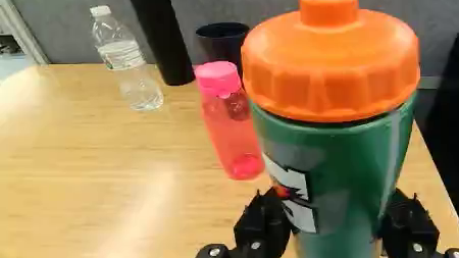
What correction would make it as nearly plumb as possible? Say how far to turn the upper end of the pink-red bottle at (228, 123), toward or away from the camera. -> turn it 2 deg toward the camera
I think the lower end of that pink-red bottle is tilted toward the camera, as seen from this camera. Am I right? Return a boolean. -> false
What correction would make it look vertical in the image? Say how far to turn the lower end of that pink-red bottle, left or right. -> turn it 16 deg left
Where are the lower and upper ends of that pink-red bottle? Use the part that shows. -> (245, 179) and (211, 62)
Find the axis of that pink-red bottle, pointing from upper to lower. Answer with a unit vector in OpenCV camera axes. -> [0.21, 0.81, 0.55]
